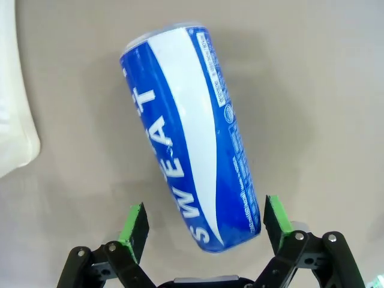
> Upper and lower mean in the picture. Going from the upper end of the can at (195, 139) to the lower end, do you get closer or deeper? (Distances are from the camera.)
Deeper.
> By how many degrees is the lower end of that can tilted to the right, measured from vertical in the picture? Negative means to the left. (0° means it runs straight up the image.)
19
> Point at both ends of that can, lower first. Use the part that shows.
(231, 248) and (157, 29)
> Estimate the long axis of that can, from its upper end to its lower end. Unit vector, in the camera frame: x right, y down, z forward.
x=0.31, y=0.91, z=0.29
